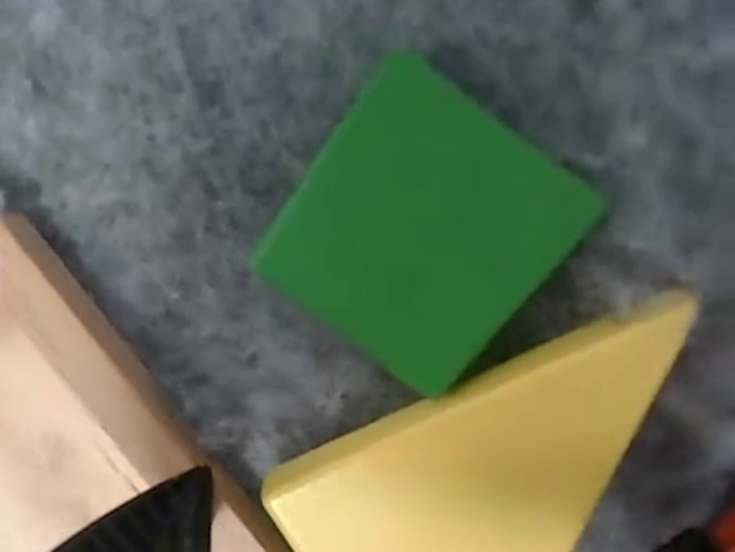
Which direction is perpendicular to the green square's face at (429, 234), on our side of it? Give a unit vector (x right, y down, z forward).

(0.04, 0.22, -0.98)

